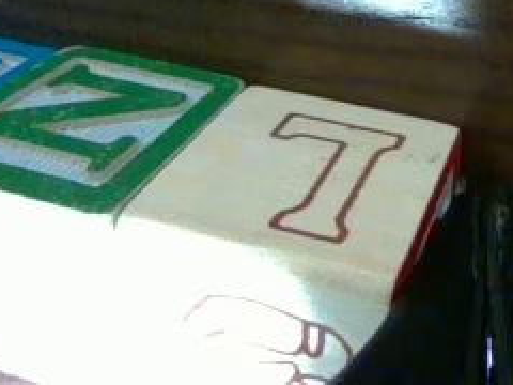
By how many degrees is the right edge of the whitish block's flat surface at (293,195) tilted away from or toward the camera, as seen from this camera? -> 2 degrees toward
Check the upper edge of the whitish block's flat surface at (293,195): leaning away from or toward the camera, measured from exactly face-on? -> away
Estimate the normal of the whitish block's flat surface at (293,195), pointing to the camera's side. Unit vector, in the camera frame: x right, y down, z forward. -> (-0.06, -0.74, -0.67)
